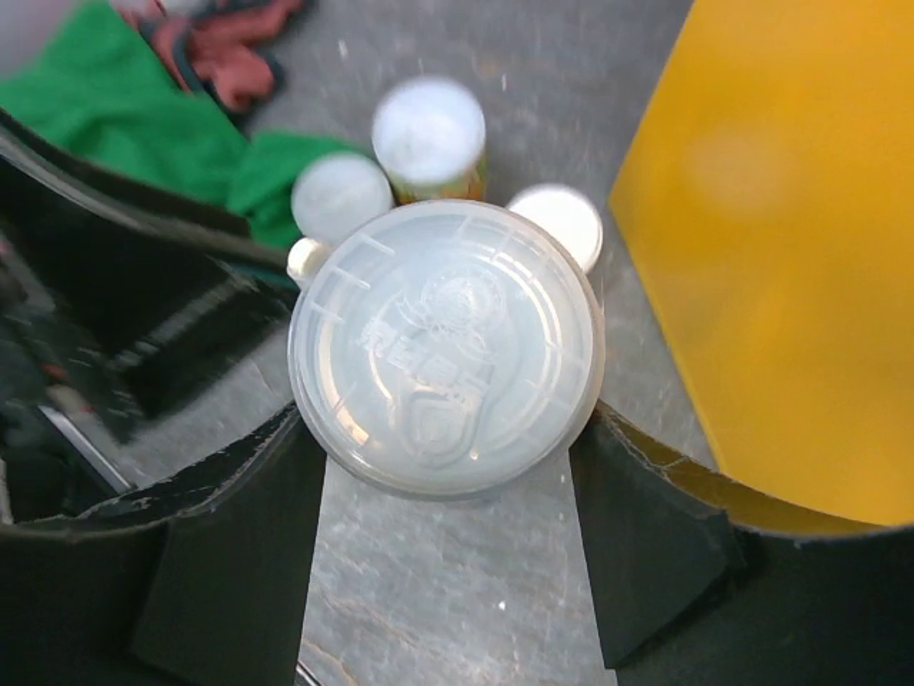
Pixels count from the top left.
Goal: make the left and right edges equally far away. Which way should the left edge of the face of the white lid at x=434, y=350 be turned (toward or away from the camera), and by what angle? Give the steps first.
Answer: Normal (right, down, forward): x=-0.04, y=-0.15, z=-0.99
Result: Turn it 4° toward the camera
